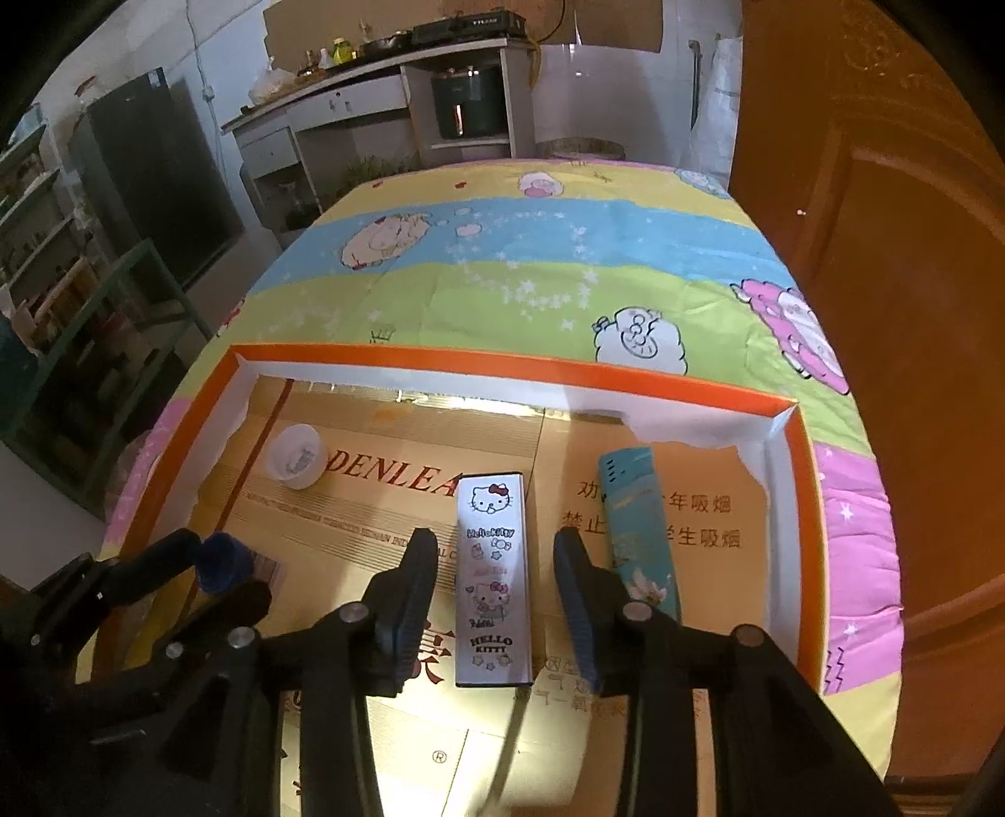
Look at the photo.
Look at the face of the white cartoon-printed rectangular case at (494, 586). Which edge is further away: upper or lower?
upper
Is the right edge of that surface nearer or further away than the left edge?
nearer
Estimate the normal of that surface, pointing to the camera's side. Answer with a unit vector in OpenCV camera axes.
x=-0.13, y=-0.61, z=-0.78
